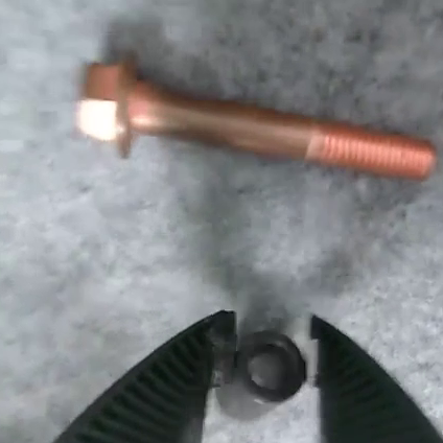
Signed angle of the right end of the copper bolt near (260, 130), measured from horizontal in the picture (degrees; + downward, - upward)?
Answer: 11
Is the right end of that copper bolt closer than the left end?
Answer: No
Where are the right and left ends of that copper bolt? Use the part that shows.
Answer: (435, 163) and (77, 95)
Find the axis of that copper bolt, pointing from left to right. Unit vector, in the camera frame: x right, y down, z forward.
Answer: x=0.98, y=0.14, z=0.13
